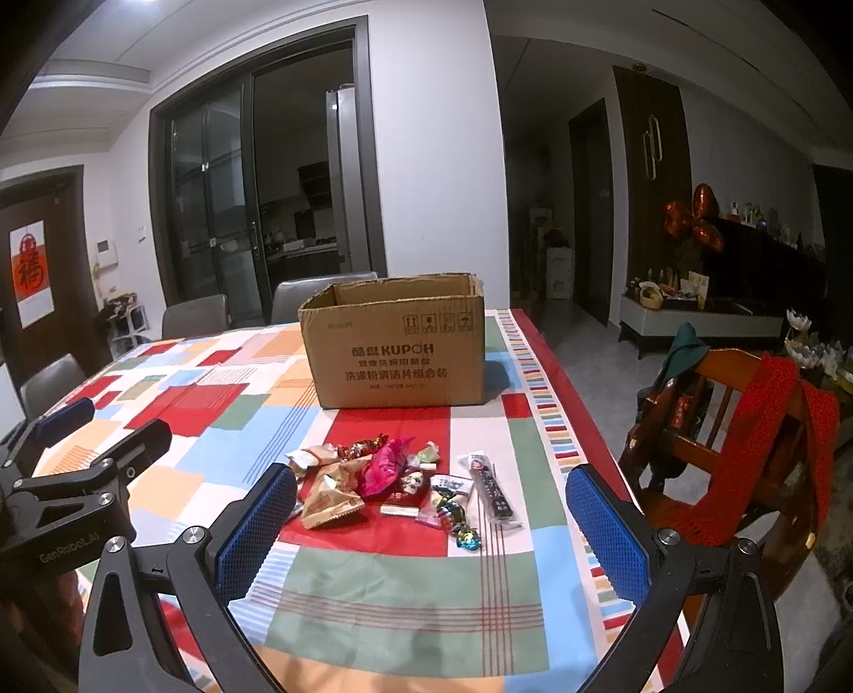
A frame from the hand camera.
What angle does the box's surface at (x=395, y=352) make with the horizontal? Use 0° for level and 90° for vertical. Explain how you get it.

Normal (right, down, forward): [-0.06, 0.42, -0.90]
Up: [-0.08, -0.92, -0.38]
Result: 88°

